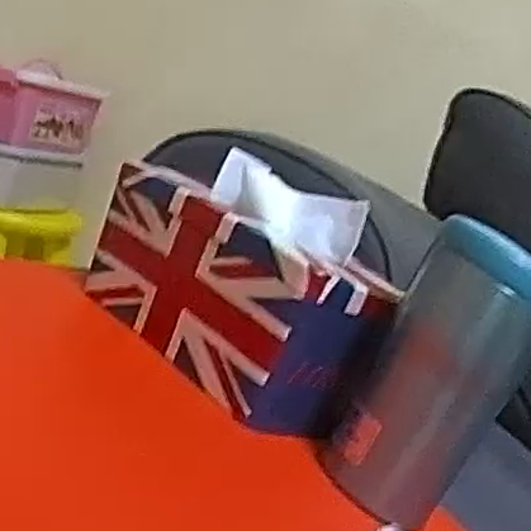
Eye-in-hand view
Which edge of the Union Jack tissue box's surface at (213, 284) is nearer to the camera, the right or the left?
the right edge
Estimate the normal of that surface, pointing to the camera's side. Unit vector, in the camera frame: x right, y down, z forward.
[-0.66, -0.15, -0.74]
